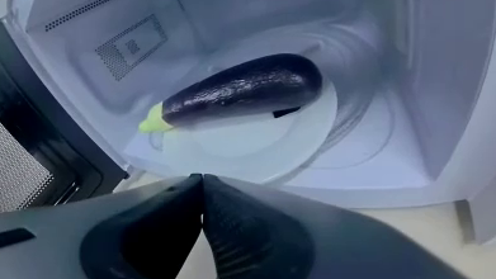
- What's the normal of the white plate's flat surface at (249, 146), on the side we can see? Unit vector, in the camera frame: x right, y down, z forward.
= (-0.33, -0.54, -0.78)
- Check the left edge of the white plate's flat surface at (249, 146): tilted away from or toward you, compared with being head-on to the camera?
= away
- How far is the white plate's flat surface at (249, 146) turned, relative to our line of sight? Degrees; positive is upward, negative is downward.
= 33
